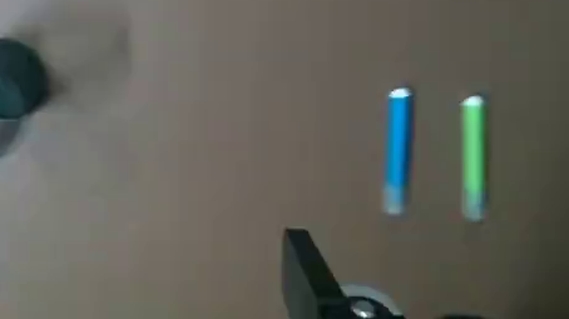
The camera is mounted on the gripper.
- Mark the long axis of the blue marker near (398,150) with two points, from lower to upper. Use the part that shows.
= (394,215) and (401,87)
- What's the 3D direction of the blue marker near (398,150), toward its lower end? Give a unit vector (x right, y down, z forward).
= [-0.01, 0.89, 0.46]
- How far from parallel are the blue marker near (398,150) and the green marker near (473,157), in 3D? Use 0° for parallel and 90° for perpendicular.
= 5°
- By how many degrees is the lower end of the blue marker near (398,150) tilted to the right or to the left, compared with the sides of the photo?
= 3° left
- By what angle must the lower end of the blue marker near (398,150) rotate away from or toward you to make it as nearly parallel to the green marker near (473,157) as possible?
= turn it 2° away from me
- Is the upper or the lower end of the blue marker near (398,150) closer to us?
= upper
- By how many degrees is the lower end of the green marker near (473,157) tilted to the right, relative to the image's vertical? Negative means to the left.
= -1
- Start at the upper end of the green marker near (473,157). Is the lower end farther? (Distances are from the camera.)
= yes
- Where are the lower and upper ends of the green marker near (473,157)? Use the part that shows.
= (473,221) and (474,95)
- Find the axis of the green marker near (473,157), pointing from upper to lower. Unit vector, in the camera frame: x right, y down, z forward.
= [0.08, 0.88, 0.47]
